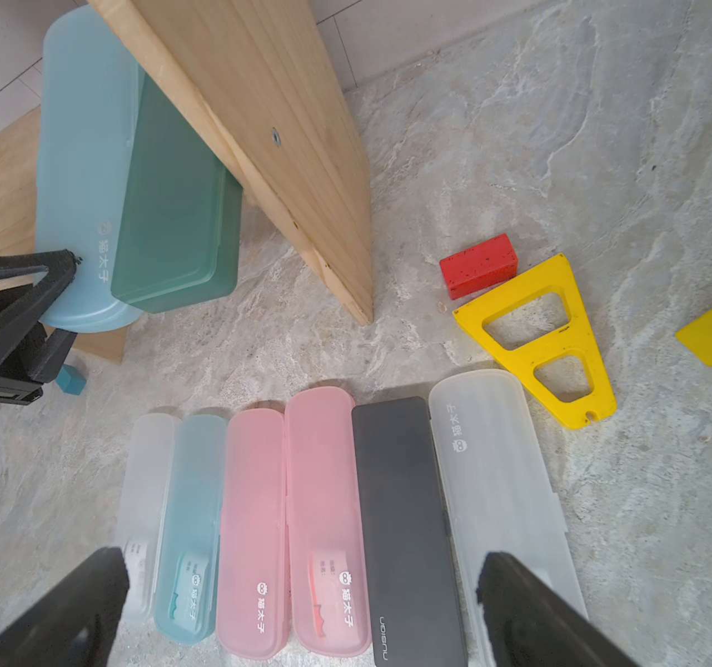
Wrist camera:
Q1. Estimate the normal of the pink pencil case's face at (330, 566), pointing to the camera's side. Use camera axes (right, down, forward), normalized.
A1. (-0.40, -0.33, -0.85)

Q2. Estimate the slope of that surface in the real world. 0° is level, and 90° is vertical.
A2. 5 deg

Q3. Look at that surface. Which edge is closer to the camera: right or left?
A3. The right edge

